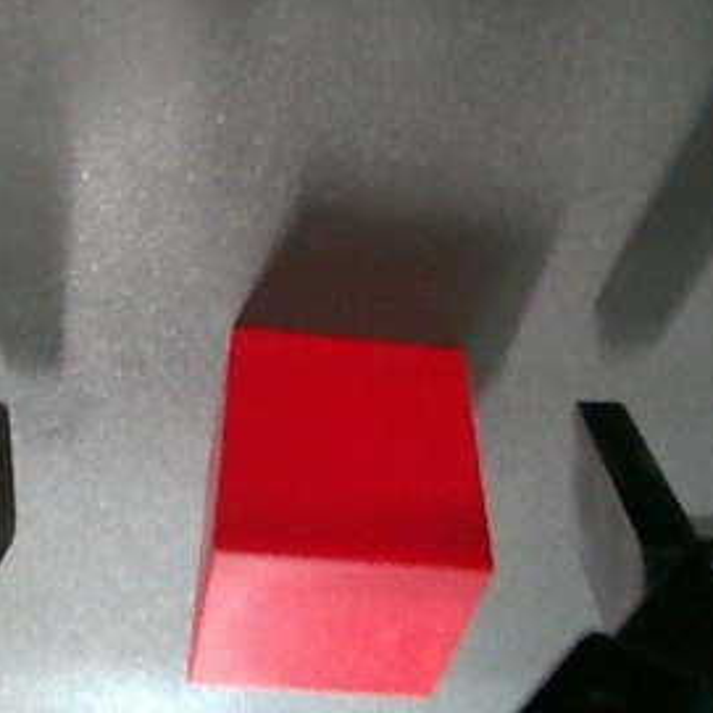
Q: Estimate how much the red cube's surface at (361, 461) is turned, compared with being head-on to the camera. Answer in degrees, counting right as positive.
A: 12
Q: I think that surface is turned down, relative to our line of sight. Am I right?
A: no
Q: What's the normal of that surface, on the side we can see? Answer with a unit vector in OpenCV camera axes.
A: (0.18, -0.61, -0.77)
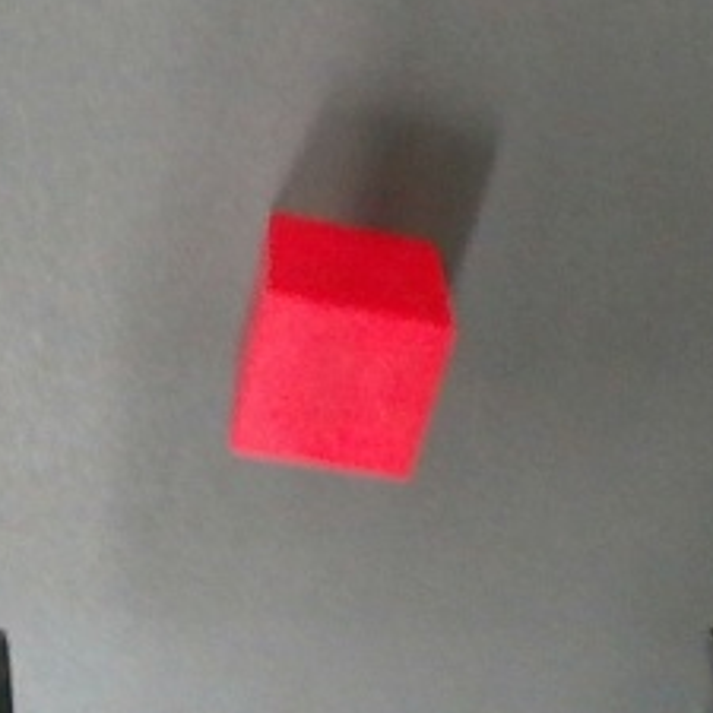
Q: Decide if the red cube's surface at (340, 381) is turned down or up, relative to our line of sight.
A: down
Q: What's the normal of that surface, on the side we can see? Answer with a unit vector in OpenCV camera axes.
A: (0.04, 0.50, -0.87)
